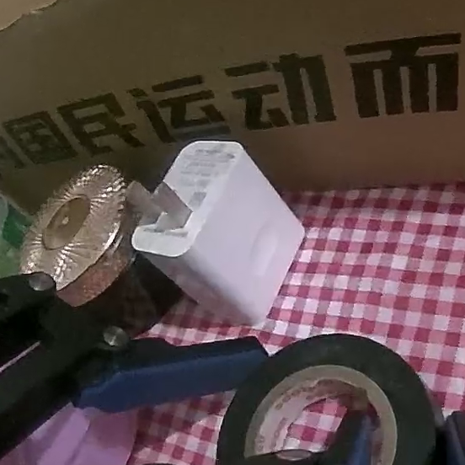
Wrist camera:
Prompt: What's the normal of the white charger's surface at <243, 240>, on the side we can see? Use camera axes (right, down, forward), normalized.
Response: [0.73, 0.12, -0.67]

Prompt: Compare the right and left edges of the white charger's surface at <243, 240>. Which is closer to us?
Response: the left edge

